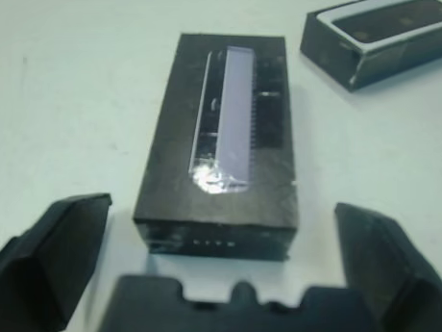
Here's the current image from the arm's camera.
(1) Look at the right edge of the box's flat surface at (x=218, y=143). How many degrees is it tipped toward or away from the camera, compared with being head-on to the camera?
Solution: toward by 2°
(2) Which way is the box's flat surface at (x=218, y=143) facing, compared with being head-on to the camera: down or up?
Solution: up
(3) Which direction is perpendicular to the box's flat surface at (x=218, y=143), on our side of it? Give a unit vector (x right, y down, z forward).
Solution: x=-0.02, y=-0.65, z=-0.76
